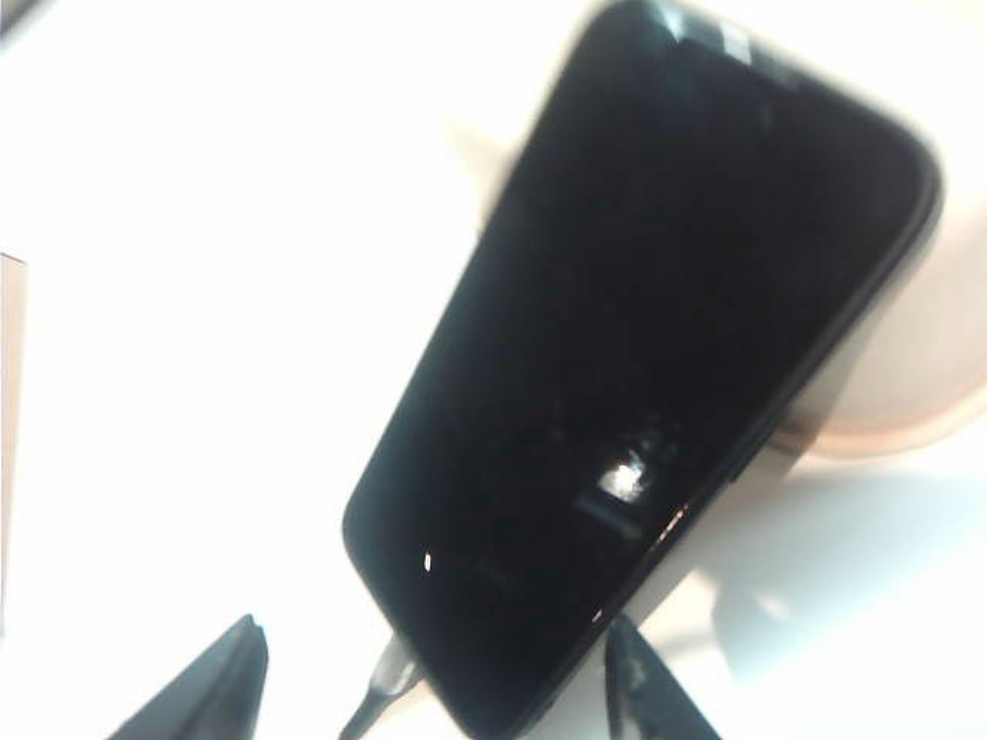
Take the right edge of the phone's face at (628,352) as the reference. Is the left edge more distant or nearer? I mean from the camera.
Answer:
More distant
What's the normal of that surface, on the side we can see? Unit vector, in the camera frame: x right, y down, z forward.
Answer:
x=-0.63, y=0.08, z=-0.77
